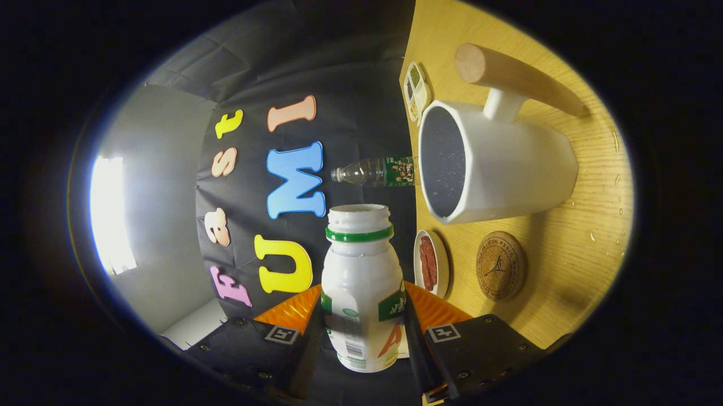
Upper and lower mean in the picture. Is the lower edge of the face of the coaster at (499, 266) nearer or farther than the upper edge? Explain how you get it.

Normal (right, down, forward): (-1.00, 0.07, 0.06)
Result: Farther.

